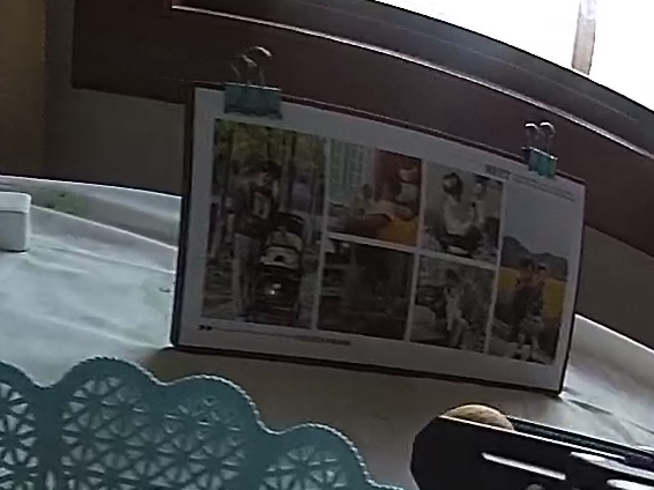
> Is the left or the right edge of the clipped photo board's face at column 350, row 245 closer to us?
Left
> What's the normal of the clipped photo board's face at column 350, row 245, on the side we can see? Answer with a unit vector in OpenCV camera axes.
x=0.42, y=0.07, z=-0.91
